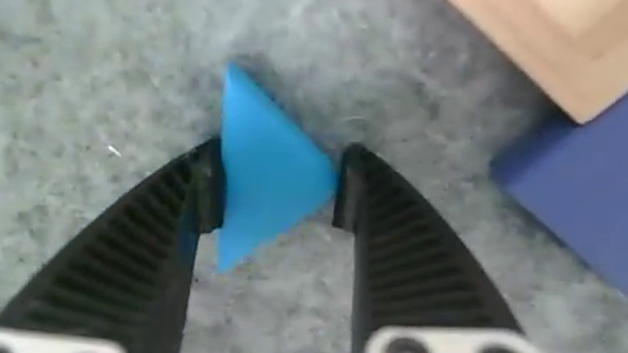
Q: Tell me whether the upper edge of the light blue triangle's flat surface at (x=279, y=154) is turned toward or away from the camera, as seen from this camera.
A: toward the camera
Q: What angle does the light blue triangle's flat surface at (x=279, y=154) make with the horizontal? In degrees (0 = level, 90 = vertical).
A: 9 degrees
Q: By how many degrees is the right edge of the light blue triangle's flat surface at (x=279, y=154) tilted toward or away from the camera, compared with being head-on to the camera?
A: away from the camera by 7 degrees
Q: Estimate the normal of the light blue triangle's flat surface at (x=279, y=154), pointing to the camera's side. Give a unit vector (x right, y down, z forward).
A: x=0.16, y=0.48, z=-0.86
